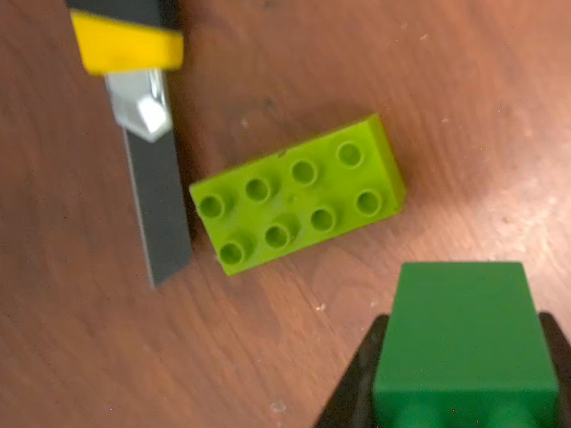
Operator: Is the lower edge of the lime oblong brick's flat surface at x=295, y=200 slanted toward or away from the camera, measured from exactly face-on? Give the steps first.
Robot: Normal (right, down, forward): [-0.38, 0.36, -0.85]
Result: Away.
